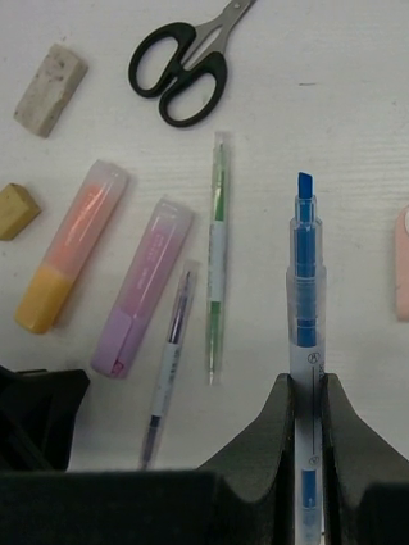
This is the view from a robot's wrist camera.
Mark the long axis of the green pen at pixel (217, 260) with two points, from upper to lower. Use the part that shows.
(222, 132) and (213, 382)
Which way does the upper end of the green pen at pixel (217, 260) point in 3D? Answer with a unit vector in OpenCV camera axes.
x=0.04, y=-1.00, z=-0.05
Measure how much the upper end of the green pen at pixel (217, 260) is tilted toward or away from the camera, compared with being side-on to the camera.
Toward the camera by 1°
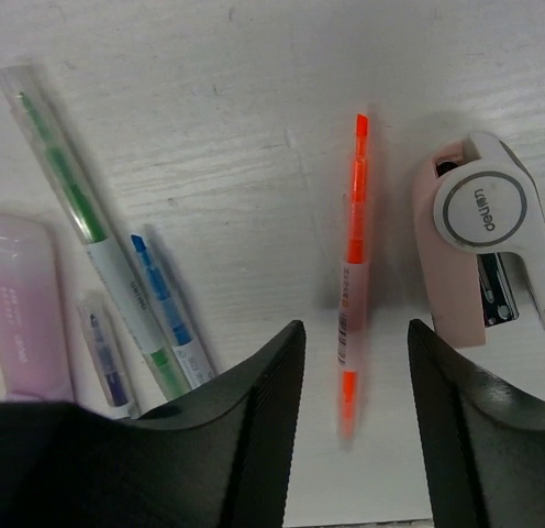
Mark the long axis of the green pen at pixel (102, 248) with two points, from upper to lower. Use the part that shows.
(8, 67) and (179, 396)
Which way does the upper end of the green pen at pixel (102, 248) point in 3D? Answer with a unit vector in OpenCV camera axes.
x=-0.25, y=-0.86, z=-0.45
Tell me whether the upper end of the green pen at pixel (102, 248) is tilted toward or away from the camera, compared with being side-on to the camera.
Toward the camera
